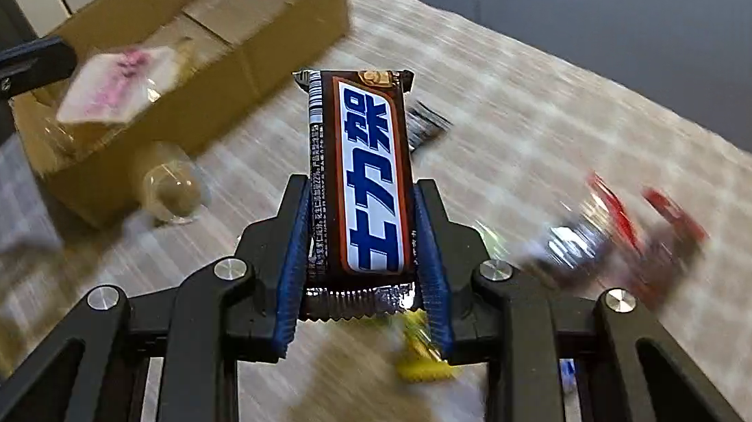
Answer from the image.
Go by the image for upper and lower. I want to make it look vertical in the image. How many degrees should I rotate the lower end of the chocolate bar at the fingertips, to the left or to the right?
turn it 3° left
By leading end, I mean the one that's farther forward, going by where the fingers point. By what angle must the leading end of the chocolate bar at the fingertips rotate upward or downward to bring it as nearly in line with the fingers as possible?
turn it 42° down
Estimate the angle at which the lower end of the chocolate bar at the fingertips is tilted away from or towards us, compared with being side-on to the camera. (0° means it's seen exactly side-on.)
20° towards
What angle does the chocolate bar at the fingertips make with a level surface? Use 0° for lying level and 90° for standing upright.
10°
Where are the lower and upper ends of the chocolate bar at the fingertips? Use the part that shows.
(366, 320) and (355, 70)
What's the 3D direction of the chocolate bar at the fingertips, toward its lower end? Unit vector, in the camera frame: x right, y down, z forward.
[0.06, 0.96, -0.28]
